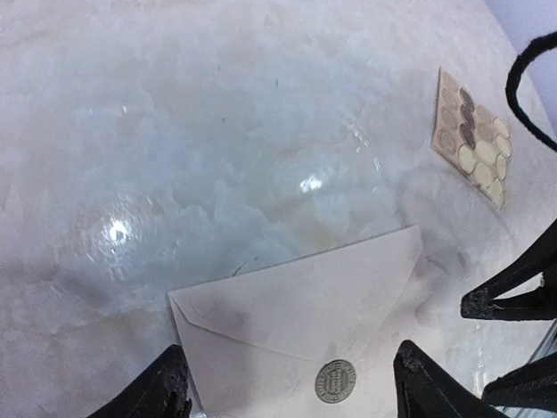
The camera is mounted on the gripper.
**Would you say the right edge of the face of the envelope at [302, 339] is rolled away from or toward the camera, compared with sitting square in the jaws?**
Away.

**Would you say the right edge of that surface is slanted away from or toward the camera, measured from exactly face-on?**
Away.

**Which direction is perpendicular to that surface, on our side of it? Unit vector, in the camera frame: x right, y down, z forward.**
[0.36, -0.23, -0.90]

